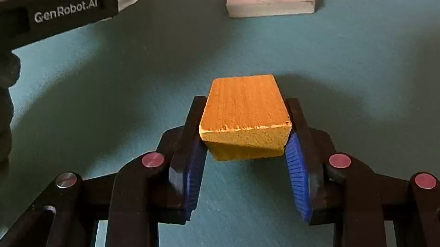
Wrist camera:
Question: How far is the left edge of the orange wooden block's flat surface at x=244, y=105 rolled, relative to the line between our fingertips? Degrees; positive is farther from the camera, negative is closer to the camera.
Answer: 4

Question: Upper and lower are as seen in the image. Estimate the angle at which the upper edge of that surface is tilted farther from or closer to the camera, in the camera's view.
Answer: 62 degrees farther.

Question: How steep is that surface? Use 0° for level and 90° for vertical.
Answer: 34 degrees.

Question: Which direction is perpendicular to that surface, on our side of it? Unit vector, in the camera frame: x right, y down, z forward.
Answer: (-0.09, -0.85, -0.52)

